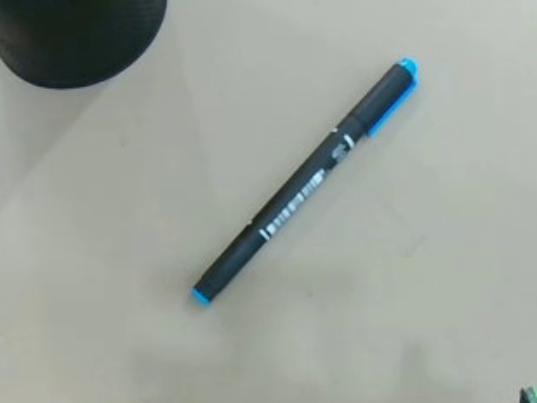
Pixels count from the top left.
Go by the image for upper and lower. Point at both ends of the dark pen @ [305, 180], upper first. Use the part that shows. [417, 64] and [196, 298]
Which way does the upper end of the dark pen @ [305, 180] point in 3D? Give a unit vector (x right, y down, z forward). x=0.67, y=-0.71, z=0.19
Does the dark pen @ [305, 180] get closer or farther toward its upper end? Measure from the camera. Farther
